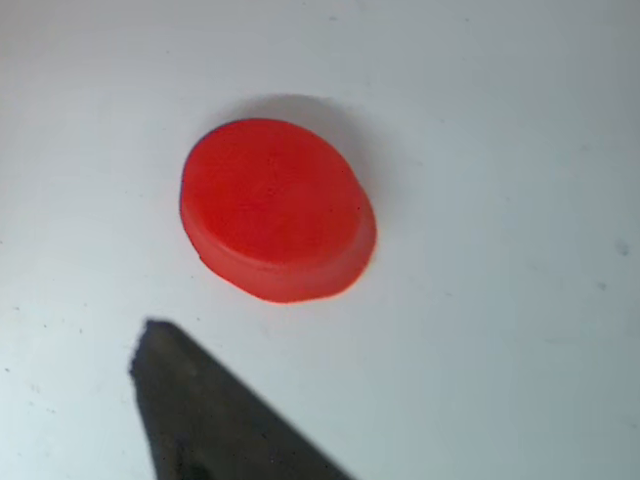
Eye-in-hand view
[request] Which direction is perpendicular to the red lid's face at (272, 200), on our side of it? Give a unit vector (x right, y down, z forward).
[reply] x=0.04, y=-0.28, z=-0.96
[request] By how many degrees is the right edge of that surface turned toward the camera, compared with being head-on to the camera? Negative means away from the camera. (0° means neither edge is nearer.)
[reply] 0
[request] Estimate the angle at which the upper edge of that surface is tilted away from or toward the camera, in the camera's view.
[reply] away by 18 degrees
